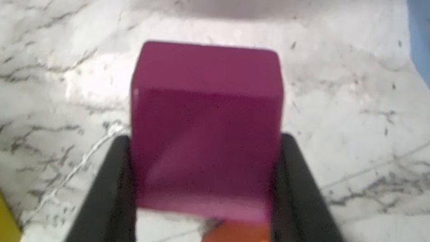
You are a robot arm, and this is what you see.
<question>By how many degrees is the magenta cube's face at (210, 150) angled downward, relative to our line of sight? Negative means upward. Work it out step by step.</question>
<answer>Normal (right, down, forward): (-0.04, 0.61, -0.79)
Result: 41</answer>
